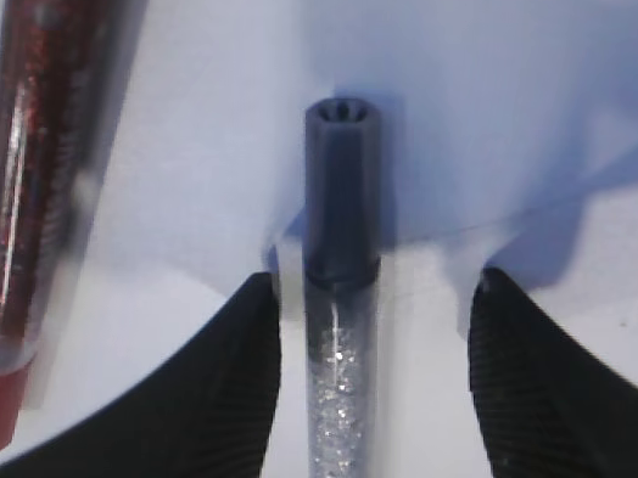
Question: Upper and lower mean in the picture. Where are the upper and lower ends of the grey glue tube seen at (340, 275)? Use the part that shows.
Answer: (339, 98) and (341, 476)

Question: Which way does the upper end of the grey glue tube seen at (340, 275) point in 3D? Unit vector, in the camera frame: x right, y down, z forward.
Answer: x=-0.03, y=-0.78, z=-0.62

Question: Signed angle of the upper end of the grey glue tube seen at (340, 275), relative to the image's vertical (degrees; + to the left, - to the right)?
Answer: 0

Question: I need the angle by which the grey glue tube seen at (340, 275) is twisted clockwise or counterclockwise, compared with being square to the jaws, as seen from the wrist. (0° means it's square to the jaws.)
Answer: 1 degree CW

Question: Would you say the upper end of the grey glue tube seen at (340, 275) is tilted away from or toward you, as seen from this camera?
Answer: toward

